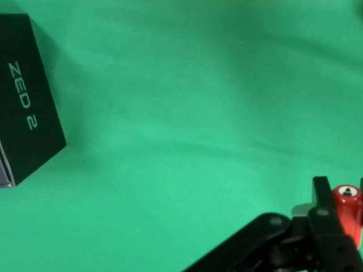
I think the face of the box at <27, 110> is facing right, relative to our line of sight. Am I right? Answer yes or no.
yes

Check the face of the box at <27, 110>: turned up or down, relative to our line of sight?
up

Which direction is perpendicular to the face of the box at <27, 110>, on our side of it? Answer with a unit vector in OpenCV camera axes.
[0.99, -0.07, -0.13]

